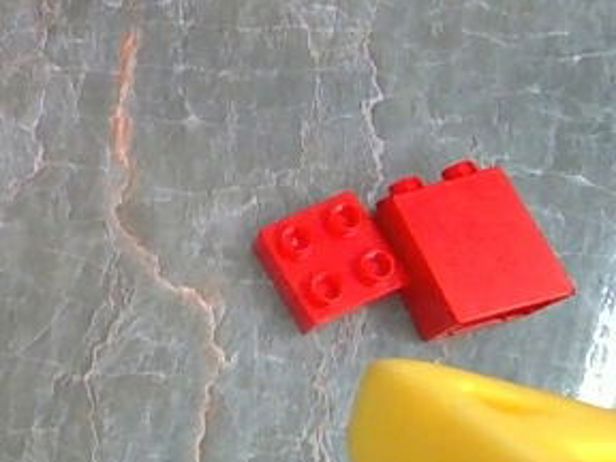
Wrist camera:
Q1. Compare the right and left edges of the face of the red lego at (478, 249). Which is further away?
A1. the right edge

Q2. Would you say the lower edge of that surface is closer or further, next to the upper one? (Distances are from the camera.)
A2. closer

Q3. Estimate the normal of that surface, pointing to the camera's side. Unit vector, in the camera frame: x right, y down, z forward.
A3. [0.18, -0.27, -0.95]

